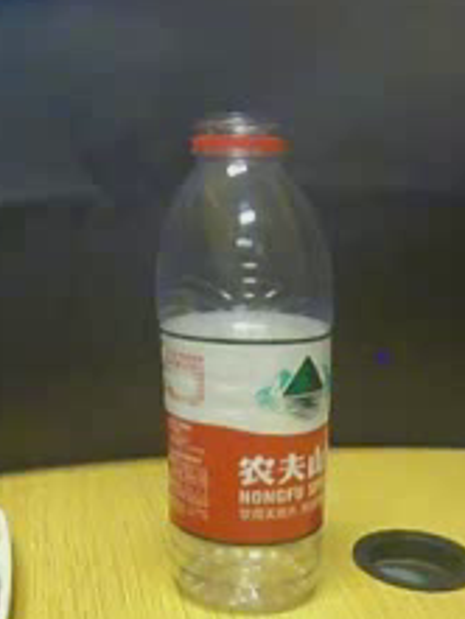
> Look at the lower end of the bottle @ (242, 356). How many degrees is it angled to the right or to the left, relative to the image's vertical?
3 degrees to the right
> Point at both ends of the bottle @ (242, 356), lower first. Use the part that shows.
(247, 609) and (222, 113)
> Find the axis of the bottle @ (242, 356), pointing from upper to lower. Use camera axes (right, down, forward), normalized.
[0.03, 1.00, 0.04]
